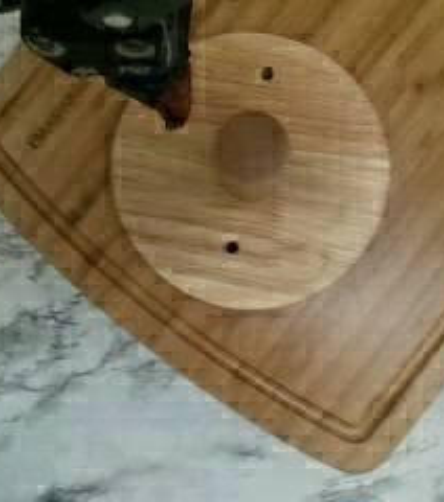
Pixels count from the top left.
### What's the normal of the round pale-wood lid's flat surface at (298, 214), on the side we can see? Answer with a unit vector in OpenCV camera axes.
[-0.01, -0.02, -1.00]

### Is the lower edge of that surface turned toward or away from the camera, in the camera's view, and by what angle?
toward by 4 degrees

